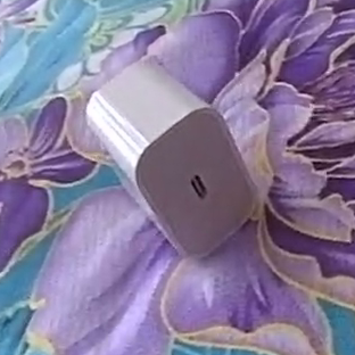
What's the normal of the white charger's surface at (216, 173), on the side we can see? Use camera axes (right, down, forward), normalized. x=0.43, y=0.39, z=-0.81
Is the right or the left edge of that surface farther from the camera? Right
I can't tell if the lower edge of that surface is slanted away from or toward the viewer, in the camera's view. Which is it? Away
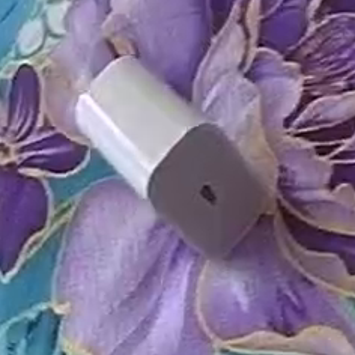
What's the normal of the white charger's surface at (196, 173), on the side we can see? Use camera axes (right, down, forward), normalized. x=0.52, y=0.44, z=-0.73
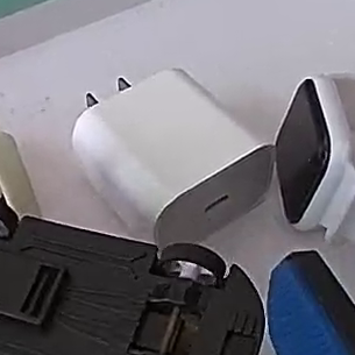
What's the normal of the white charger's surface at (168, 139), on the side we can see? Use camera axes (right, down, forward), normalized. x=0.01, y=-0.64, z=-0.76
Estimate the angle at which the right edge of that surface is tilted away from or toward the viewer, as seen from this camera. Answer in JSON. {"direction": "none", "degrees": 0}
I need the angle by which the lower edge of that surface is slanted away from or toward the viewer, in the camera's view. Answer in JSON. {"direction": "toward", "degrees": 43}
